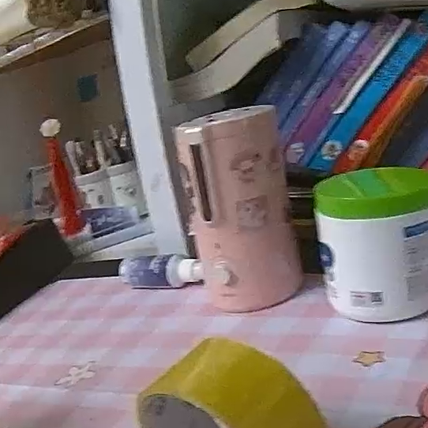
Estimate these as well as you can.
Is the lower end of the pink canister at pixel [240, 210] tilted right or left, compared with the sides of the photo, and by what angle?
right by 10°

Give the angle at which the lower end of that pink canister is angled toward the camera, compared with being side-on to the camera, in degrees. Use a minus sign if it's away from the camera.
-15

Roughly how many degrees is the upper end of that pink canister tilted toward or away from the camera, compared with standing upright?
away by 1°

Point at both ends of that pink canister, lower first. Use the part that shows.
[260, 310] and [224, 111]

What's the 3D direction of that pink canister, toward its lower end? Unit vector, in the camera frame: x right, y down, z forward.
(0.22, 0.95, 0.24)

